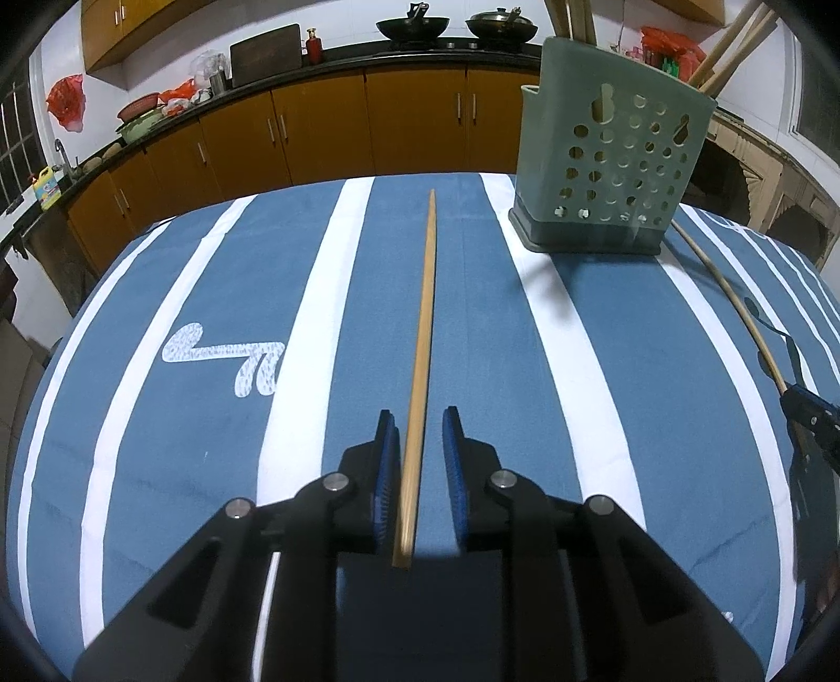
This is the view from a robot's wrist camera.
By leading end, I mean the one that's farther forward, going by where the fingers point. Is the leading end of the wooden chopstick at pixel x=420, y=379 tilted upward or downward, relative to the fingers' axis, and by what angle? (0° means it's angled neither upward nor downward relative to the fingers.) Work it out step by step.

Ends: upper x=435, y=189; lower x=403, y=568
Axis, lower to upper (right, down, forward): (0.07, -0.77, 0.64)
Fingers: (-0.01, -0.26, 0.97)
Result: Upward by 35 deg.

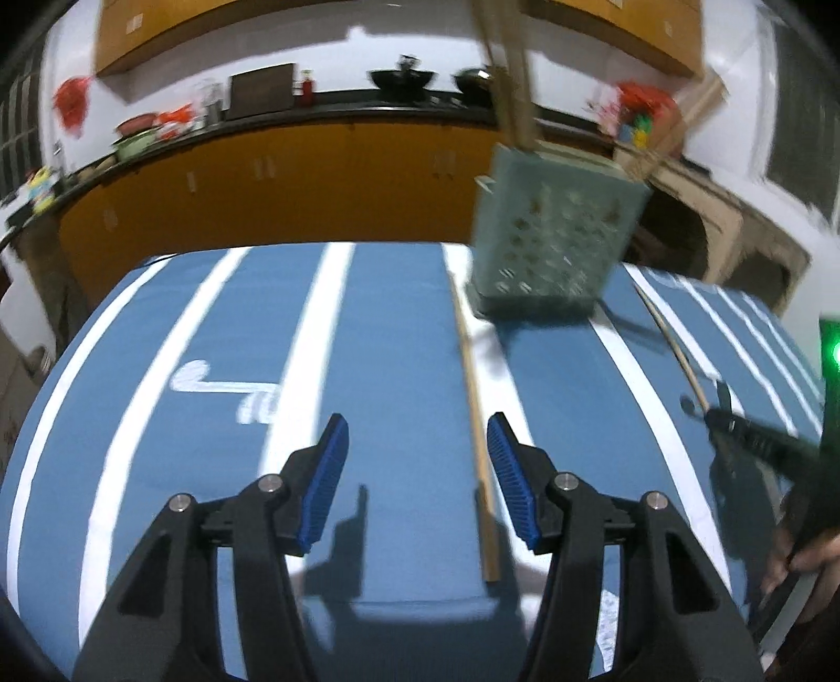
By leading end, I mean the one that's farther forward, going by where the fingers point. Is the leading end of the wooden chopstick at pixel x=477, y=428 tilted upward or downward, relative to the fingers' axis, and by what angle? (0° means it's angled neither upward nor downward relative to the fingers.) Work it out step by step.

Ends: upper x=452, y=273; lower x=493, y=582
Axis, lower to upper (right, down, forward): (-0.01, -0.68, 0.73)
Fingers: (-0.01, -0.26, 0.97)
Result: Upward by 28 deg.

